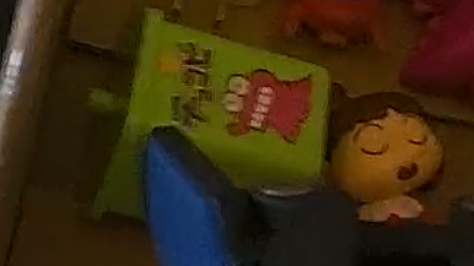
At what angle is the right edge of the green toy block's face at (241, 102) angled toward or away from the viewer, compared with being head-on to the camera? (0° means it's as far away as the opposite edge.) 24° away from the viewer.
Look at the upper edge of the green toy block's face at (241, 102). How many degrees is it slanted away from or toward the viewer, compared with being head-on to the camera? 20° away from the viewer.
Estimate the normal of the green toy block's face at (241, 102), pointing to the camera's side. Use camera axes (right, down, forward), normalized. (0.38, -0.28, -0.88)
